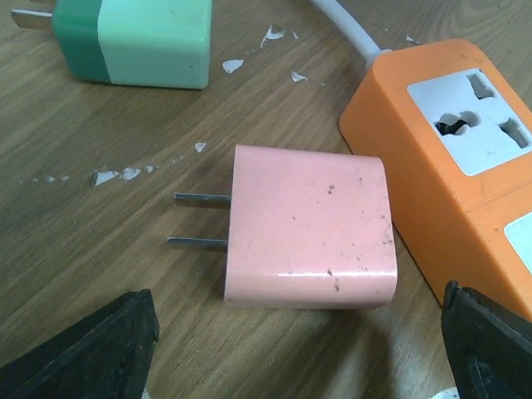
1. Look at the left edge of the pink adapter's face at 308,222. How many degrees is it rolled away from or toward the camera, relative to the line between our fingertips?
toward the camera by 11 deg
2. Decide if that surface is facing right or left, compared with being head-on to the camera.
right
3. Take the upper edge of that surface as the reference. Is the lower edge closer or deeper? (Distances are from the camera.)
closer
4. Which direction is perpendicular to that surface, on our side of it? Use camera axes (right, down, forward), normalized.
x=0.10, y=-0.39, z=-0.91
